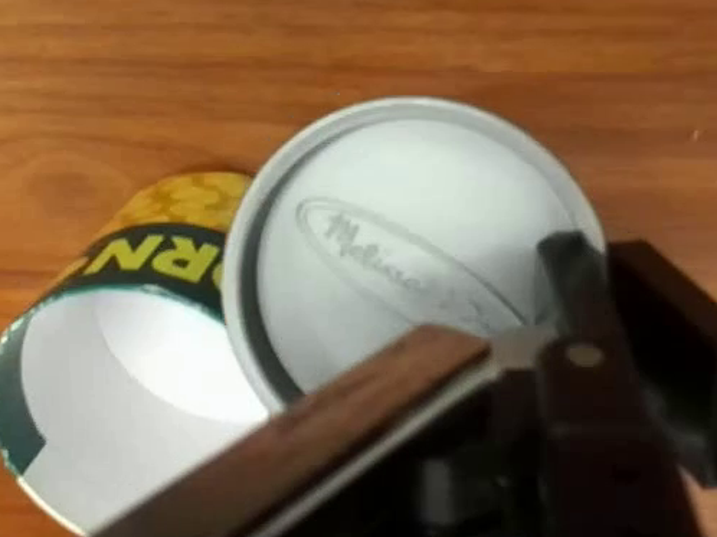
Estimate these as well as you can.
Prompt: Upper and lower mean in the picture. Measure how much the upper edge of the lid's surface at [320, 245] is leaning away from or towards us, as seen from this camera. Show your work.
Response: Normal (right, down, forward): x=-0.33, y=0.21, z=-0.92
Result: 11° towards

